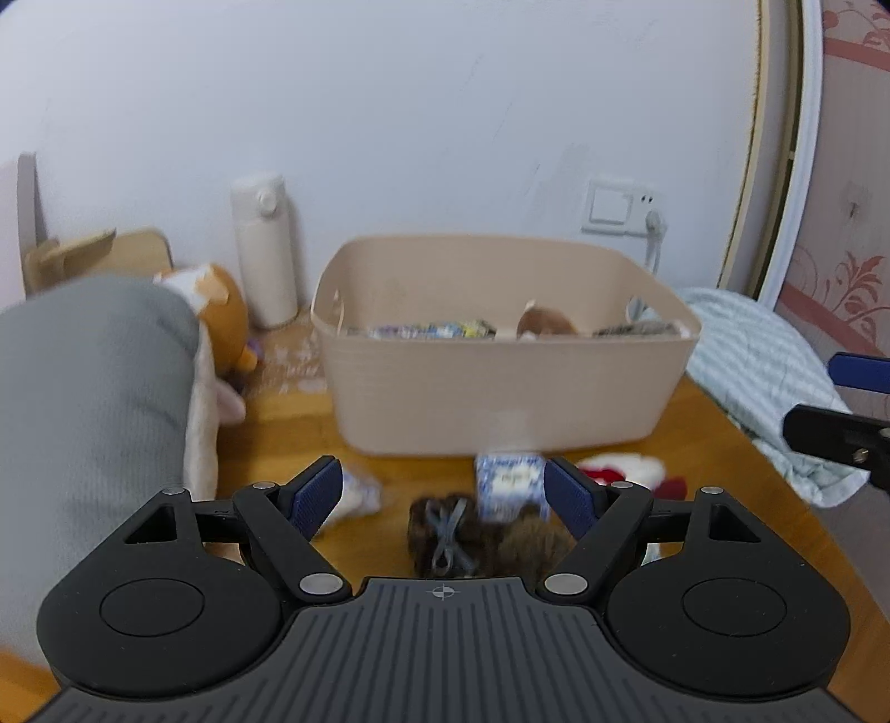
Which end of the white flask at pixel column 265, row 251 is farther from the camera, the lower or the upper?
The lower end.

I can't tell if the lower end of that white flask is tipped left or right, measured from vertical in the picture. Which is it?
Right.

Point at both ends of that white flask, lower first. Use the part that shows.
column 280, row 327 and column 255, row 175

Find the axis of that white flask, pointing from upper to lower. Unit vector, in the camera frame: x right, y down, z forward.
(-0.03, 0.80, 0.60)

